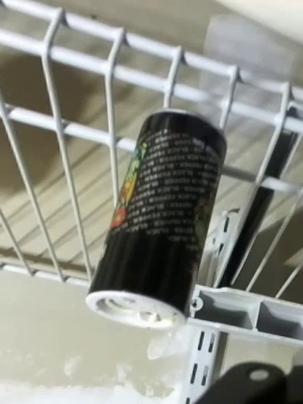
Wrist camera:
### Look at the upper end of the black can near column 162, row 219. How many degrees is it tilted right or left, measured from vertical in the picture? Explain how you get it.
Ends: upper column 196, row 114; lower column 128, row 325
Result: 18° right

